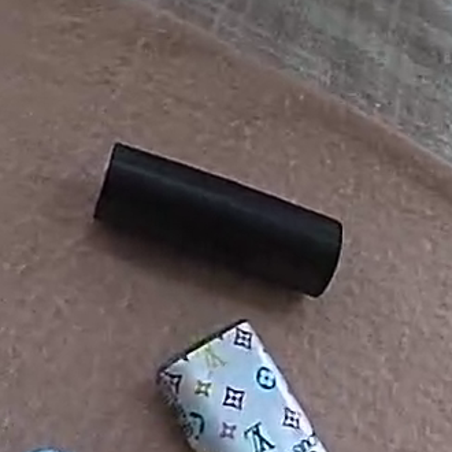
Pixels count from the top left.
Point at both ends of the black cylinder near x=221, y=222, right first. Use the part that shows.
x=338, y=264 and x=103, y=181
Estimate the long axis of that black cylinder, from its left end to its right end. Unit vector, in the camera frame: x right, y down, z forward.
[0.94, 0.31, 0.17]
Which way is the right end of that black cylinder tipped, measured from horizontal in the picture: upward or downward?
Down.
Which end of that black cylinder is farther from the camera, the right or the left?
Right.
